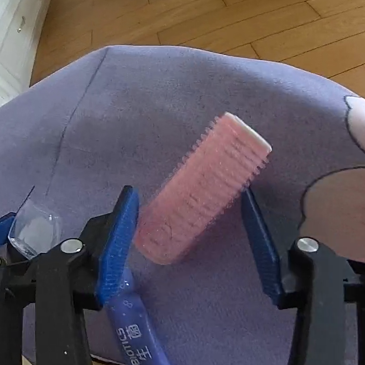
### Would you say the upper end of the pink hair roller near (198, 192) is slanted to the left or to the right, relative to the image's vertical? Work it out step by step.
Ends: upper (250, 126); lower (144, 256)
Result: to the right

